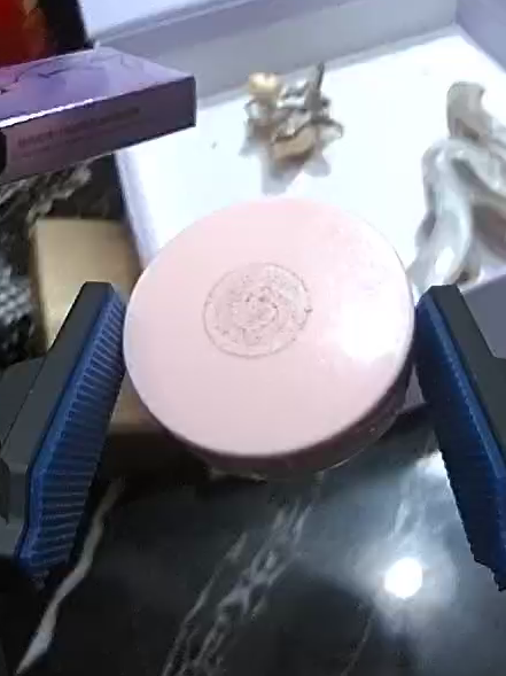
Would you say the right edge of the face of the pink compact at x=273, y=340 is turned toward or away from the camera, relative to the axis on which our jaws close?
Toward the camera

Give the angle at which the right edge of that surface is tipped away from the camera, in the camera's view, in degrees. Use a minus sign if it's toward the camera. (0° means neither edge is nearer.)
-10

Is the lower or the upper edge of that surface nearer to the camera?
The lower edge

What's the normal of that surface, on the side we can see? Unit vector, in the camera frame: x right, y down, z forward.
[-0.18, -0.42, -0.89]

